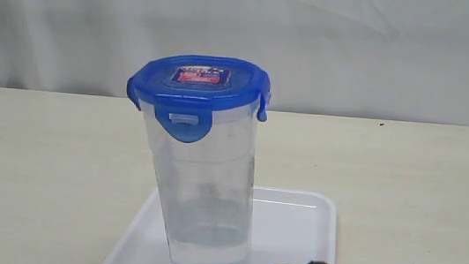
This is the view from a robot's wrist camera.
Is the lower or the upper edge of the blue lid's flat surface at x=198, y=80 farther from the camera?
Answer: The upper edge
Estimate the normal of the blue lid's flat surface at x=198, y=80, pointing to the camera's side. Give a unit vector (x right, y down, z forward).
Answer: x=0.00, y=-0.90, z=-0.44
